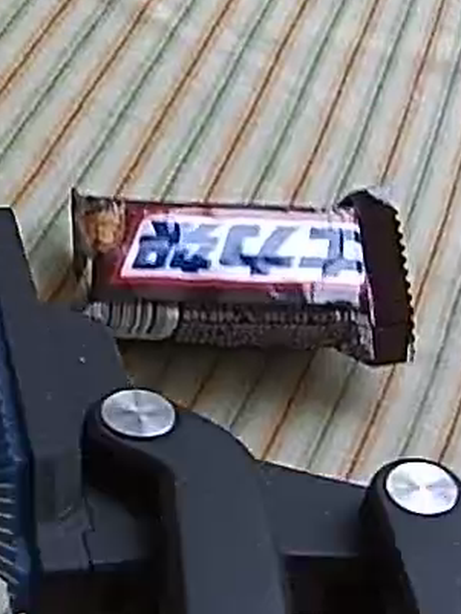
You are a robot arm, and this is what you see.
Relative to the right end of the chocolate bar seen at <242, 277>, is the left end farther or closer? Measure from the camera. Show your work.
Ends: left <62, 265>; right <421, 282>
Axis, right to left (right, down, forward): [-0.95, -0.07, -0.31]
Result: Closer.

